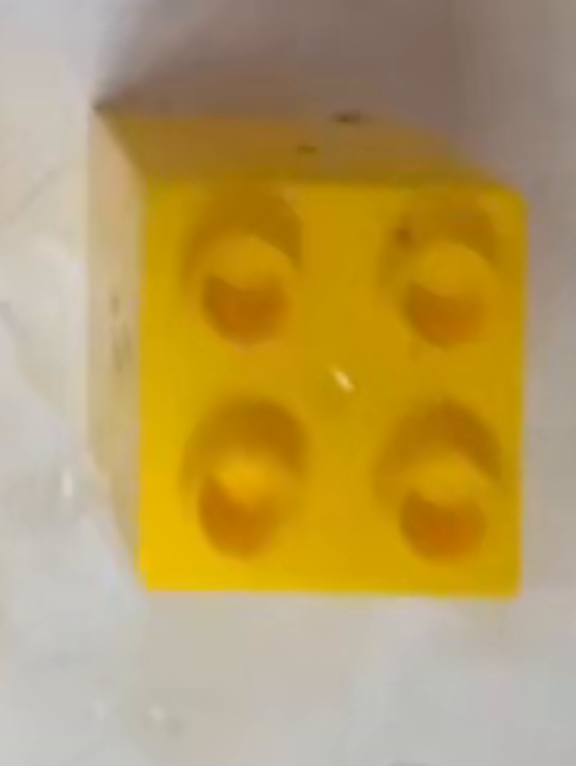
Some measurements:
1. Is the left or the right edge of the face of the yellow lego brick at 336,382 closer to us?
left
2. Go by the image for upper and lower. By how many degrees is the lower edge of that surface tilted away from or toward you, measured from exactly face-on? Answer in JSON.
{"direction": "away", "degrees": 12}
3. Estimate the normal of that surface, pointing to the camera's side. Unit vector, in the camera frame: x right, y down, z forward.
x=0.22, y=0.20, z=-0.96
